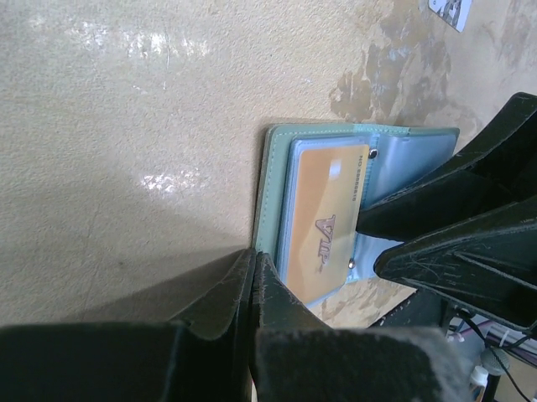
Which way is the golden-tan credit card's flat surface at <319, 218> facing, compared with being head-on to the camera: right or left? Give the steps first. Normal (right, down, forward): [0.64, 0.30, -0.70]
Result: right
